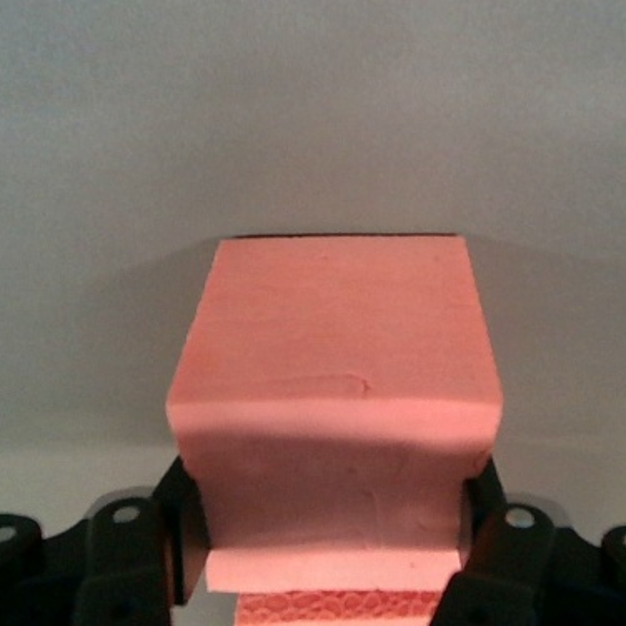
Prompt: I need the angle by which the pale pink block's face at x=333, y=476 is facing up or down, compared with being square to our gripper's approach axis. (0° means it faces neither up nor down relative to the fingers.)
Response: 23° down

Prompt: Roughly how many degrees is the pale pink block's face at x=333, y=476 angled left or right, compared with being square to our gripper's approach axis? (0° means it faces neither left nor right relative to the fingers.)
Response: 1° right

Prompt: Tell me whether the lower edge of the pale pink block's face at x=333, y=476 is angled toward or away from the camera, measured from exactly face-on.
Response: Away from the camera

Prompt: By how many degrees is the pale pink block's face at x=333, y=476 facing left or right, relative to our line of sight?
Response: 2° left

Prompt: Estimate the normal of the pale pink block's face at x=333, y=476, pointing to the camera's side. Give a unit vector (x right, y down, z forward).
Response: [-0.06, 0.57, -0.82]

